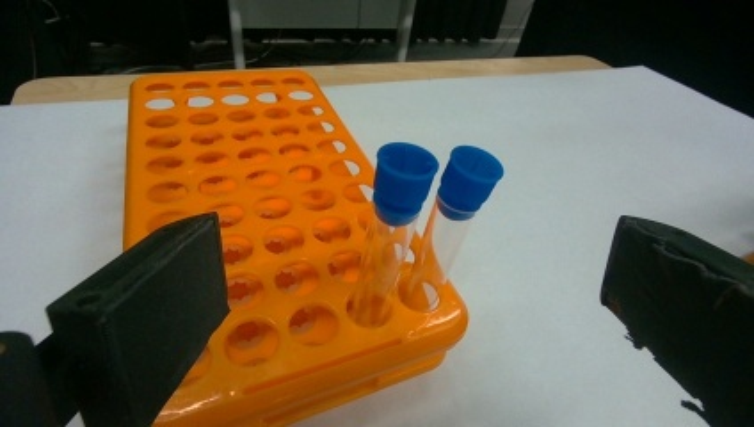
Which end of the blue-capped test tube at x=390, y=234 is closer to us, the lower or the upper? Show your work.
Ends: upper x=415, y=145; lower x=364, y=326
Axis, lower to upper (right, down, forward): [0.16, -0.68, -0.71]
Result: upper
